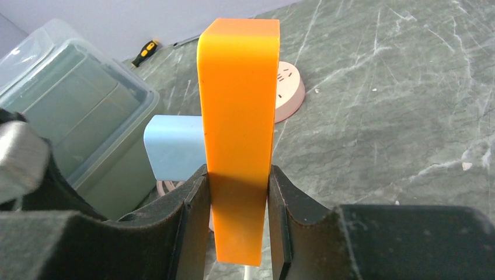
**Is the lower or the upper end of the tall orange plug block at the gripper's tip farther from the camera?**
lower

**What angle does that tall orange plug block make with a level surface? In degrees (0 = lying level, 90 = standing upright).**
59 degrees

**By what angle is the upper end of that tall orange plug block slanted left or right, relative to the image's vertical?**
1 degree left

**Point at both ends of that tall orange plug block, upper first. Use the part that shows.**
x=235, y=18 and x=239, y=266

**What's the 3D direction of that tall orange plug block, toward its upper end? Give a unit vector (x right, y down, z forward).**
(0.01, -0.81, -0.59)

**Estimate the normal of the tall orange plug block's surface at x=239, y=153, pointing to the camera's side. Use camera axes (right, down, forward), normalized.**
(-0.09, 0.59, -0.80)

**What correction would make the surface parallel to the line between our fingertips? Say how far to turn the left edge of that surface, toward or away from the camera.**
turn it 4 degrees toward the camera

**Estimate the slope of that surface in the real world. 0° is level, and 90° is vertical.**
71 degrees

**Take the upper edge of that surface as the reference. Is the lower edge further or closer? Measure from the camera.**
further

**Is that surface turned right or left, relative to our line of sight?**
left

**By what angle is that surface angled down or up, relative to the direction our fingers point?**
14 degrees up

